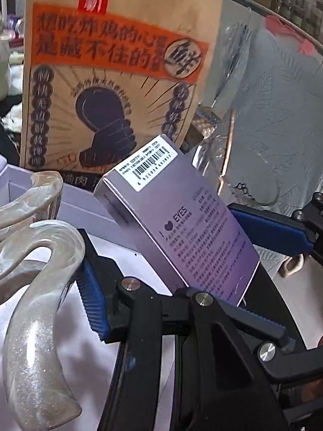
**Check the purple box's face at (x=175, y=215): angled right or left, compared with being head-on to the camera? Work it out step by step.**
Normal (right, down, forward): (0.49, -0.37, -0.79)
Result: right

